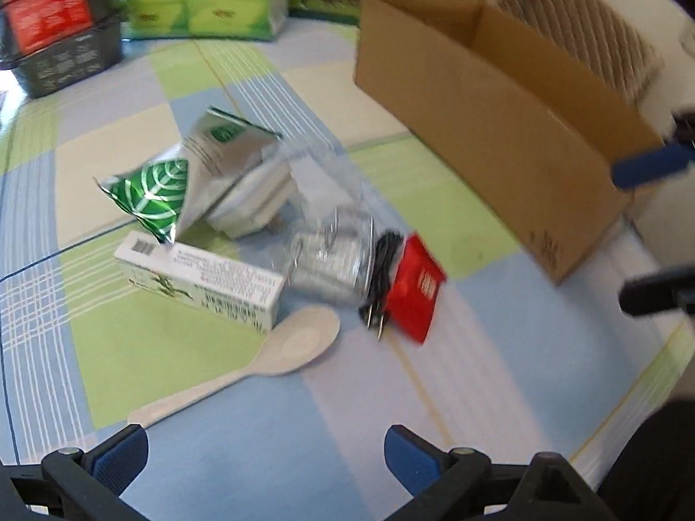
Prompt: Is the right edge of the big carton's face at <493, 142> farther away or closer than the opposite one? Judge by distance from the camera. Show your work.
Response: Normal (right, down, forward): x=-0.83, y=0.41, z=-0.38
Result: closer

